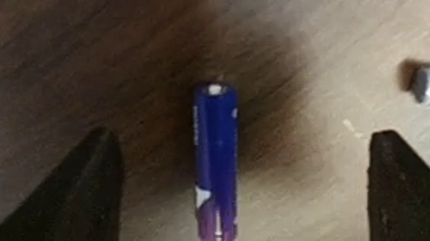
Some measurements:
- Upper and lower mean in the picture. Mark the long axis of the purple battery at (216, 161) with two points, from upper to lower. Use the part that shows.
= (214, 83) and (219, 240)
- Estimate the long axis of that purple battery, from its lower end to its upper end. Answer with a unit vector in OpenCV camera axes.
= x=-0.02, y=-0.93, z=-0.36
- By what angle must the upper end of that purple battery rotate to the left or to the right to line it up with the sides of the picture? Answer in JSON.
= {"turn": "right", "degrees": 2}
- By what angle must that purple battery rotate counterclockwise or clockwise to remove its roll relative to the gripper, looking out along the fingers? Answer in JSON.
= {"turn": "CW", "degrees": 1}
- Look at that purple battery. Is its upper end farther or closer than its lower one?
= Closer
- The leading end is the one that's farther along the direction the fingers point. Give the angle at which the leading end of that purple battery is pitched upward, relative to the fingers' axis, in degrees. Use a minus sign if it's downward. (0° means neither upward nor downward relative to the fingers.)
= 61
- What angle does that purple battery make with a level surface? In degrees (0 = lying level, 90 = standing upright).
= 0 degrees
